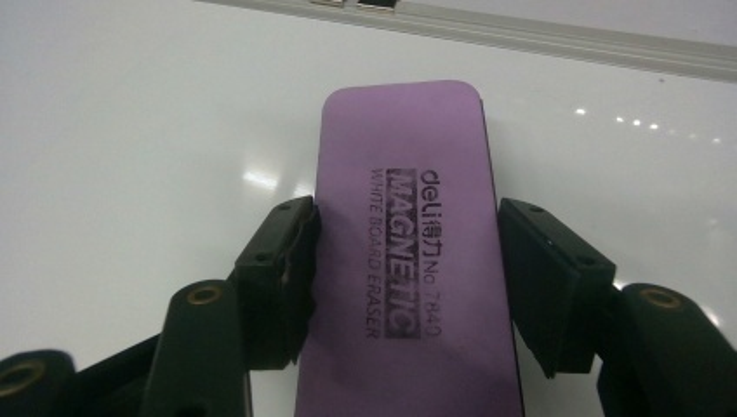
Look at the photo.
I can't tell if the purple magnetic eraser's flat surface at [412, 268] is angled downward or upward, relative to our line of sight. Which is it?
upward

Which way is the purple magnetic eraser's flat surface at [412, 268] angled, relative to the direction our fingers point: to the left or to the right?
to the left

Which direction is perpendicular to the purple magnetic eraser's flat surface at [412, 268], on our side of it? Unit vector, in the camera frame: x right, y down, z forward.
x=-0.12, y=-0.39, z=-0.91

